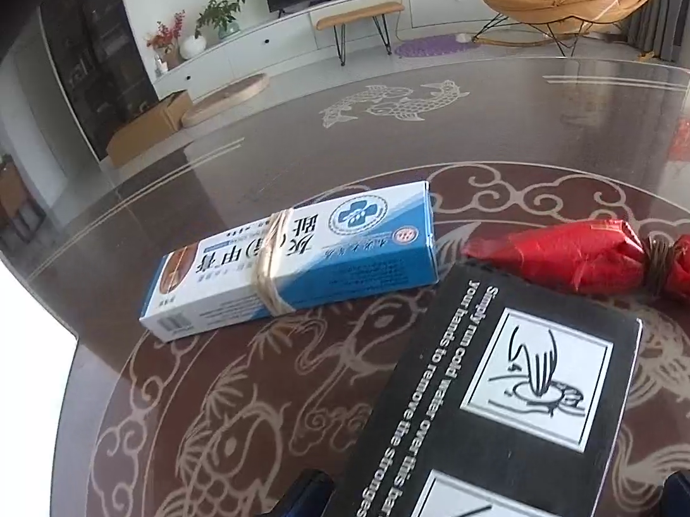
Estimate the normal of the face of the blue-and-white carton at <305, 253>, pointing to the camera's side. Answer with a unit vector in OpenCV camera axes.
[-0.32, -0.67, -0.67]
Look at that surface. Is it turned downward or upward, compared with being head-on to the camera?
up
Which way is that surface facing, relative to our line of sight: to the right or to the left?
left
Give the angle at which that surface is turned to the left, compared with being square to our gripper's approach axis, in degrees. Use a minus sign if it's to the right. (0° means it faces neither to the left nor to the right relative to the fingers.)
2
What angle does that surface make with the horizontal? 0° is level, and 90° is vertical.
1 degree
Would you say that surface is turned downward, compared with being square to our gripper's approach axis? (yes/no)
no
